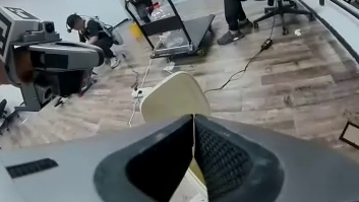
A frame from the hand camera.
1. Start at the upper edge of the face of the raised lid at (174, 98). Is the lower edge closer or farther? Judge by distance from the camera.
farther
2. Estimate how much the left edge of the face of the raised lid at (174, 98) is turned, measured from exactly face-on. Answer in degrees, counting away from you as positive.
-29
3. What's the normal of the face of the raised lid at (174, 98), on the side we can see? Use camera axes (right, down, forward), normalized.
x=0.47, y=0.40, z=-0.79
